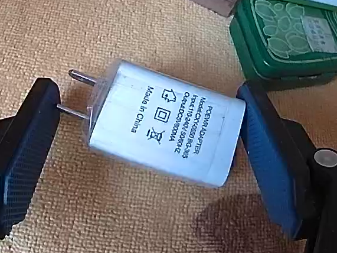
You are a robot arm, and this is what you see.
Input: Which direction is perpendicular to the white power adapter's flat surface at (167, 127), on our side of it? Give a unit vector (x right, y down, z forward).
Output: (0.14, -0.19, -0.97)
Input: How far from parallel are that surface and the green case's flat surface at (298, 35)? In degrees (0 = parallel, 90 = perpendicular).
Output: 13°
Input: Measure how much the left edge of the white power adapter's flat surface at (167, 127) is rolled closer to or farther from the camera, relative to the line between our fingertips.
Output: closer by 4°
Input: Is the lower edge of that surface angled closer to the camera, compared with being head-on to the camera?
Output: yes
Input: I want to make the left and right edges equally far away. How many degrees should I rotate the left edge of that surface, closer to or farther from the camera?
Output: turn it farther from the camera by 8°
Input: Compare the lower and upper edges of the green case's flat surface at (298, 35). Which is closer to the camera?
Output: lower
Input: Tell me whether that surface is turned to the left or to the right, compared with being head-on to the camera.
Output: right
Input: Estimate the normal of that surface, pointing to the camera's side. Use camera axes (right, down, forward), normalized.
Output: (0.22, -0.39, -0.90)
